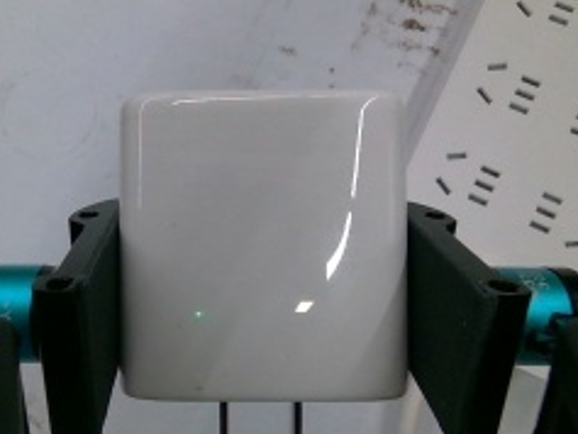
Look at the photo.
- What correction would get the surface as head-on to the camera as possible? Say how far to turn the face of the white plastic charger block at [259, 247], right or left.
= Turn it 2 degrees left
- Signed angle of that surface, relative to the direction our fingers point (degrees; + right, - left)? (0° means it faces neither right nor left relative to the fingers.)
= -3
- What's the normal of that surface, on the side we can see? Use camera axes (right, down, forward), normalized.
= [0.09, -0.02, -1.00]
